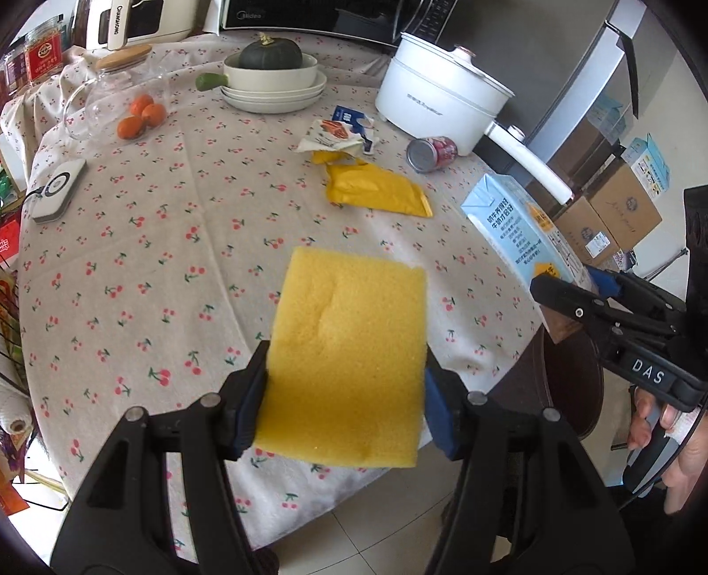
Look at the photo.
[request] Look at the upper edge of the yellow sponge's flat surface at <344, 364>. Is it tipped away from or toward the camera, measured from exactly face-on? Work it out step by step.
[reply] Normal (right, down, forward): [0.12, -0.42, -0.90]
Result: Away from the camera
